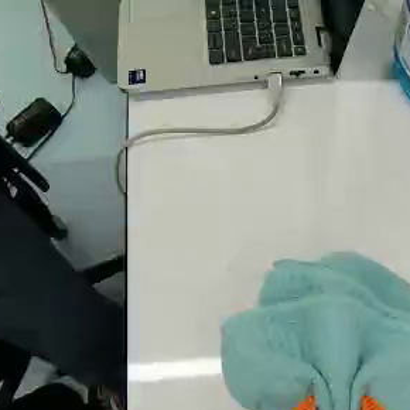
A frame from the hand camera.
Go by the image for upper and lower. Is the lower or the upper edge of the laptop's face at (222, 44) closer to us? lower
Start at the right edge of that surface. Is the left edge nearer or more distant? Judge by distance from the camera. more distant
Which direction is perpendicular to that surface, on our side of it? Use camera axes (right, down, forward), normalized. (-0.29, -0.53, -0.80)
